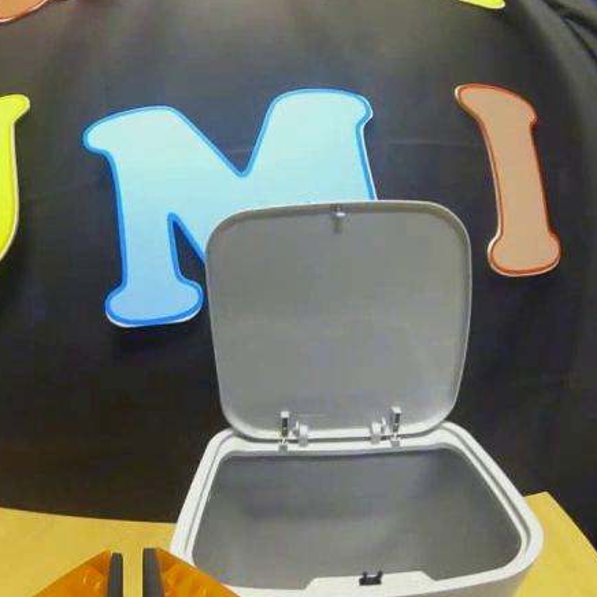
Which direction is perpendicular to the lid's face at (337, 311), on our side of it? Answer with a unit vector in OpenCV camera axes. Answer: x=0.03, y=0.21, z=-0.98
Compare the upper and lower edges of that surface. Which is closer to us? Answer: the upper edge
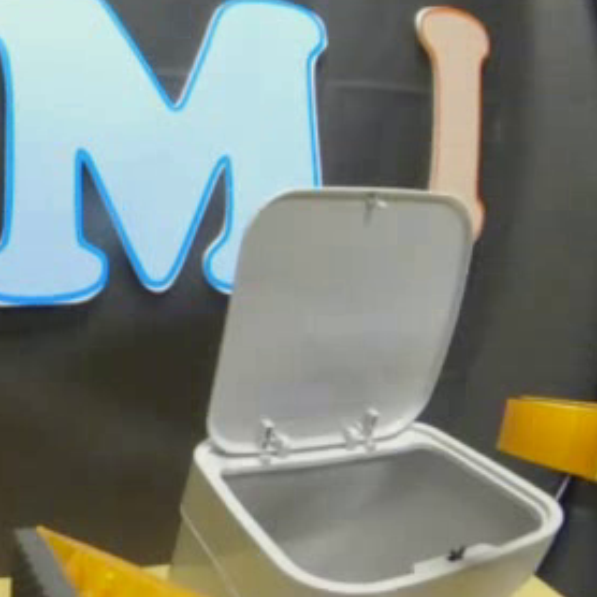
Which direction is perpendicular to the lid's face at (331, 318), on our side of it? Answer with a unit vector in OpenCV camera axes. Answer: x=0.46, y=0.28, z=-0.84
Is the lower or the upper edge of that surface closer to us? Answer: the upper edge
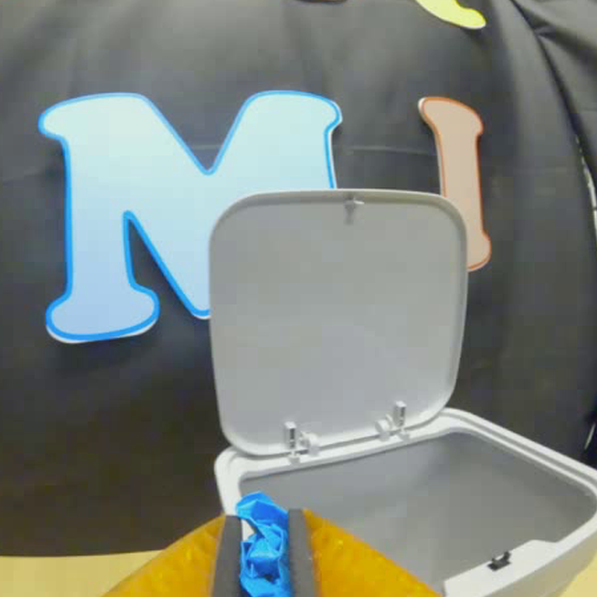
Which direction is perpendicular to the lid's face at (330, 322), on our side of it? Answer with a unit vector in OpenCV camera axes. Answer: x=0.30, y=0.15, z=-0.94
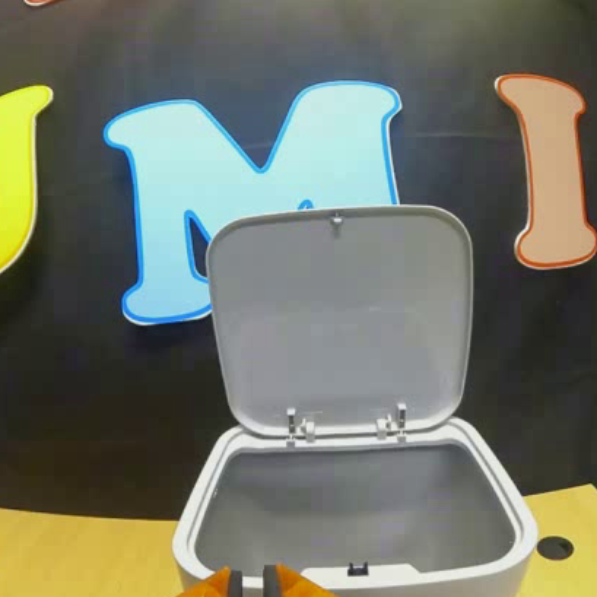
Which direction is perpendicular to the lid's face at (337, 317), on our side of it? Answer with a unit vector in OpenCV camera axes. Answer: x=-0.05, y=0.25, z=-0.97
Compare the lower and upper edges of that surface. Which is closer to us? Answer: the upper edge
